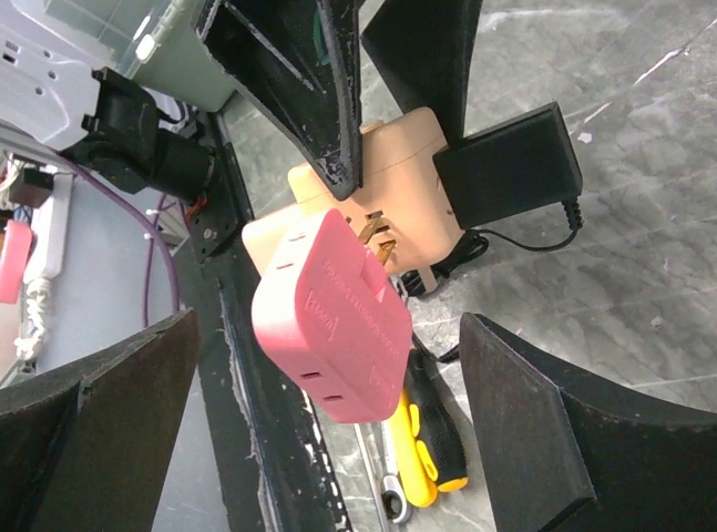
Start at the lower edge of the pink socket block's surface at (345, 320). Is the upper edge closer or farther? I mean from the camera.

farther

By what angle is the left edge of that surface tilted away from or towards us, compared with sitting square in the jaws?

towards us by 55 degrees

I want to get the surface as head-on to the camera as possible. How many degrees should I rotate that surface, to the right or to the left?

turn it to the left by 55 degrees

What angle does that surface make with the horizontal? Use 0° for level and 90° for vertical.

86 degrees

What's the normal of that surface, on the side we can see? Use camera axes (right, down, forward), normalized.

(0.83, -0.21, -0.52)

